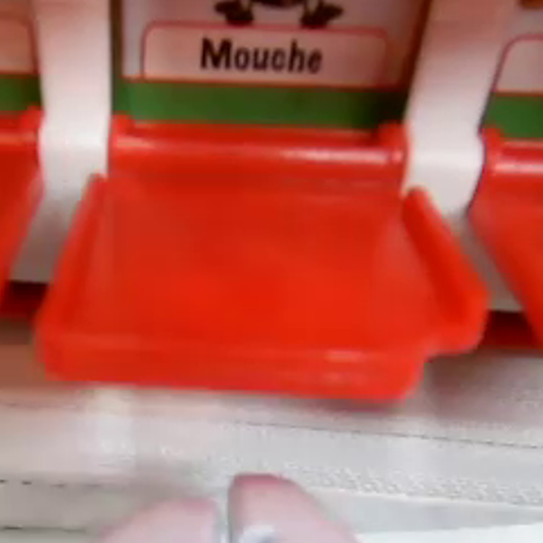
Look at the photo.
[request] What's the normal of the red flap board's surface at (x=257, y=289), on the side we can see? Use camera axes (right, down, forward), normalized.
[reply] [0.09, -0.91, -0.41]
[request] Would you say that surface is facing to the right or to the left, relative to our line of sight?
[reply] Right
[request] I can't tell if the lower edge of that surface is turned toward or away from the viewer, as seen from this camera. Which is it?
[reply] Toward
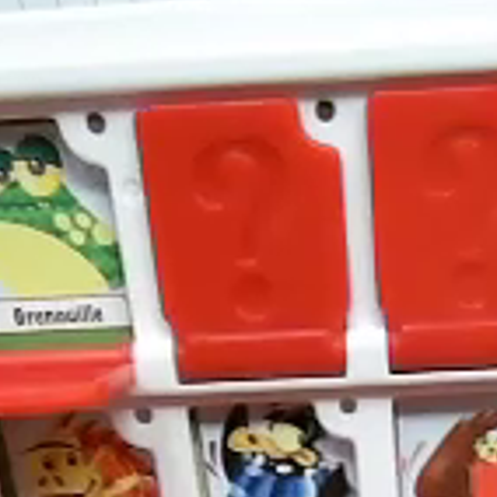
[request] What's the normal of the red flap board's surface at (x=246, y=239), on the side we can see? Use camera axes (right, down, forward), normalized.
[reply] [-0.15, 0.05, -0.99]
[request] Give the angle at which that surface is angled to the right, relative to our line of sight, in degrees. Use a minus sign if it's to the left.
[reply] -9
